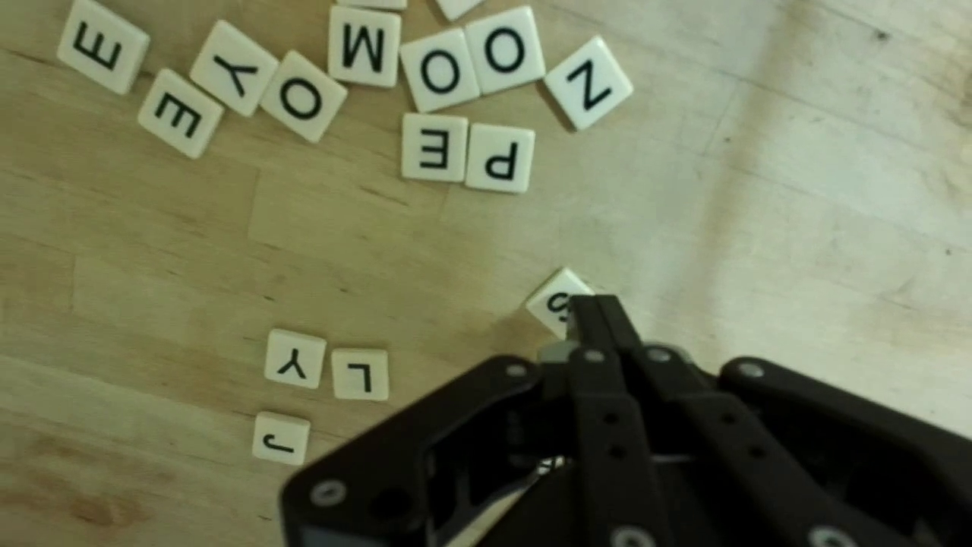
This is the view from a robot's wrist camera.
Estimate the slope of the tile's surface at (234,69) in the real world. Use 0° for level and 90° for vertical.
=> 1 degree
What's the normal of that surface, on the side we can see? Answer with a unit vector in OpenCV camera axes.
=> x=0.00, y=0.37, z=-0.93
